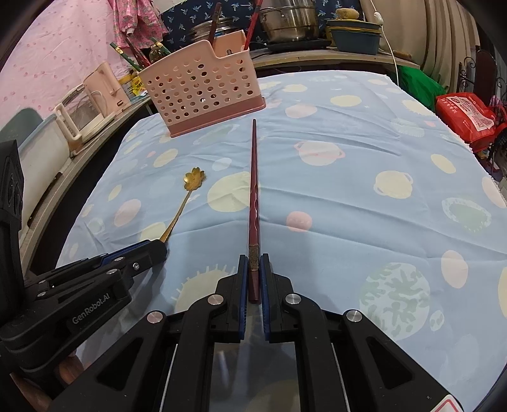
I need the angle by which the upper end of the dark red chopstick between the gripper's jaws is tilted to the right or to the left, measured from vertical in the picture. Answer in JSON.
{"direction": "none", "degrees": 0}
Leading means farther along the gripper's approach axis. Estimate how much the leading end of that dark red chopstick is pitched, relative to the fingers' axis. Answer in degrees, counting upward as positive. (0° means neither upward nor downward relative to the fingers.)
36
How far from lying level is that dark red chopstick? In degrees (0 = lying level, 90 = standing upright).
1°
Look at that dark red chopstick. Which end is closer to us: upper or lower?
Lower
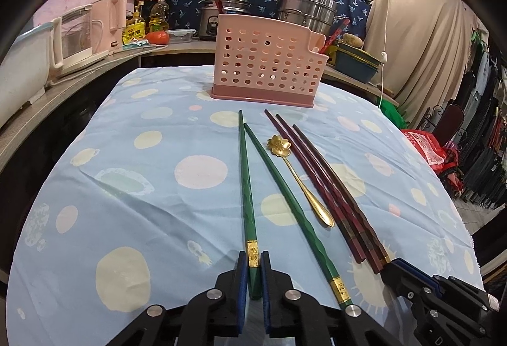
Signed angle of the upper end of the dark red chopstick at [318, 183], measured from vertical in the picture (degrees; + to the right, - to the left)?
-33
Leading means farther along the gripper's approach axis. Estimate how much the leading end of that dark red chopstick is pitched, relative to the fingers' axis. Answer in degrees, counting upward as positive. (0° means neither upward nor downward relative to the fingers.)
39
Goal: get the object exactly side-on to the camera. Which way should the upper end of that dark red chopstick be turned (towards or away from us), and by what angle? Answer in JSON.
{"turn": "towards", "degrees": 39}
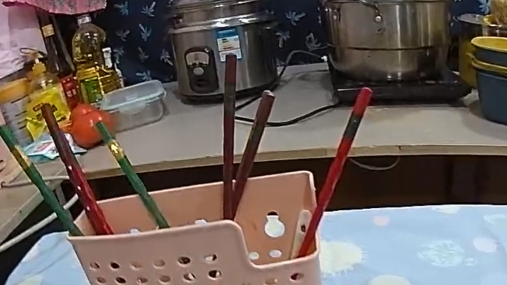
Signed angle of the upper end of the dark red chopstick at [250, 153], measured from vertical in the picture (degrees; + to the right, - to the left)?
18
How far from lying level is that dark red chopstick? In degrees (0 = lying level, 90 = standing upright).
62°
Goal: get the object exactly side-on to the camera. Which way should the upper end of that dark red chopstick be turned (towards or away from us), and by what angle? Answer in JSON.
{"turn": "away", "degrees": 11}
